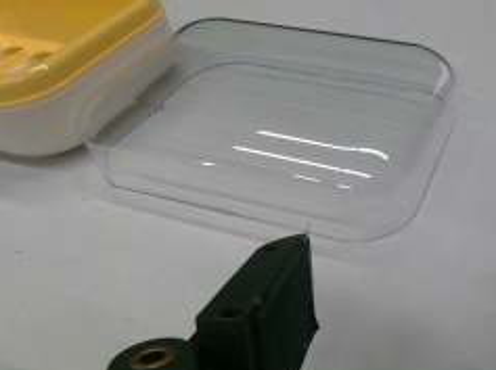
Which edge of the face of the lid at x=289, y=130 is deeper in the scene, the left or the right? the left edge
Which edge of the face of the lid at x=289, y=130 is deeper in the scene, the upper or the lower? the upper edge
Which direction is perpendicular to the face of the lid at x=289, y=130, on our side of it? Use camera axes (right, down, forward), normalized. (-0.25, -0.72, -0.65)
